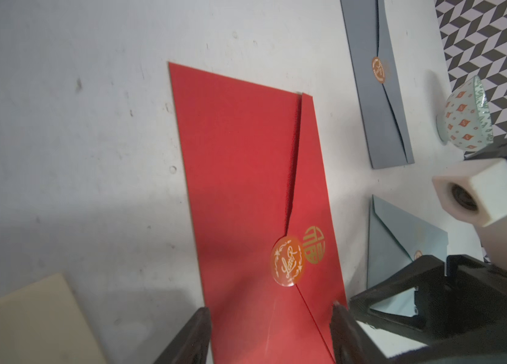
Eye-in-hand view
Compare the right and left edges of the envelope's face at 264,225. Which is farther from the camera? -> the right edge
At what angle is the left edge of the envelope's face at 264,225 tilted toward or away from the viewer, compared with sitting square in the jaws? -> 34° toward the viewer
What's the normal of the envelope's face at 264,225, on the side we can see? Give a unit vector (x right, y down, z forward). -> x=0.53, y=-0.17, z=-0.83
